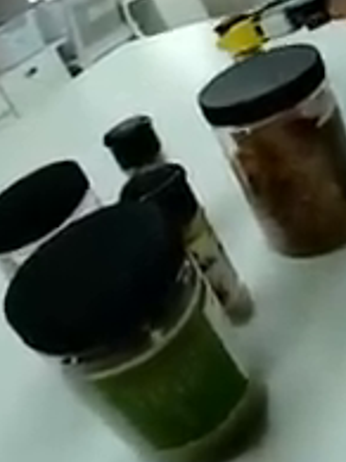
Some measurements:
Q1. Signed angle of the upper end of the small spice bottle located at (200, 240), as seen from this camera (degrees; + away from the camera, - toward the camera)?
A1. -32

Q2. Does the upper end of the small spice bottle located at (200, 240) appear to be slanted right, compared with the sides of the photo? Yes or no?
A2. No.

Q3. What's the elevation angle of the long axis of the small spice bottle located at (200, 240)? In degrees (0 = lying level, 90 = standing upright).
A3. 88 degrees.

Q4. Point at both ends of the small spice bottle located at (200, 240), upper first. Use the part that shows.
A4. (152, 162) and (247, 319)

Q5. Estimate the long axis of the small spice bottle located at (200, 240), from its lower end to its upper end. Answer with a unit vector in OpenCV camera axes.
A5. (-0.47, -0.74, -0.48)

